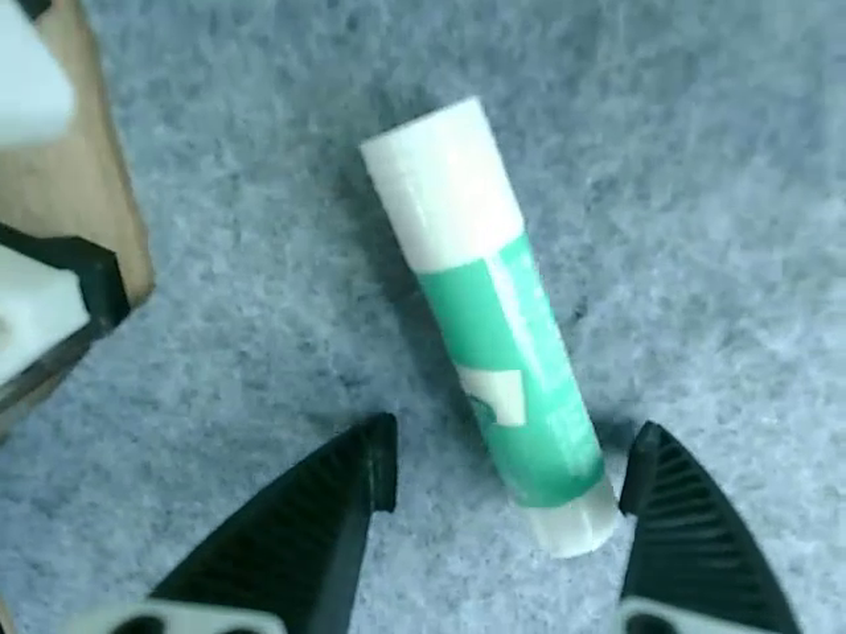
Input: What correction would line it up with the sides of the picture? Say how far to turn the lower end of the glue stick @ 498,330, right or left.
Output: Turn it 22 deg left
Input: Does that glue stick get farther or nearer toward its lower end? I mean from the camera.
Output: Farther
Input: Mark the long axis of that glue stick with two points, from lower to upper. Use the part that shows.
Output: 586,552 and 414,119
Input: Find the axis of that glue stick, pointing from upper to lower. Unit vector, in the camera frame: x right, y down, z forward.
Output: (0.38, 0.86, 0.34)
